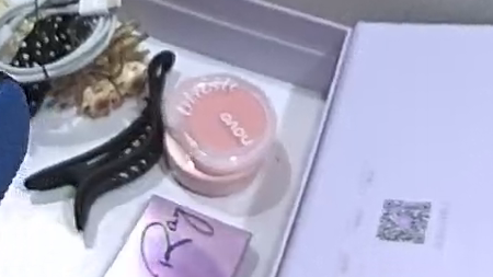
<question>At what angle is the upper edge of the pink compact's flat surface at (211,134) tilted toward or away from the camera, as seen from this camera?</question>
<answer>25° away from the camera</answer>
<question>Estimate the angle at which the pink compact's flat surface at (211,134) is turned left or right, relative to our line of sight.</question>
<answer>5° right</answer>
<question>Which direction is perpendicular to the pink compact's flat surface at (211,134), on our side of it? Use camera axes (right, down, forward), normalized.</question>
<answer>x=0.12, y=-0.41, z=-0.90</answer>
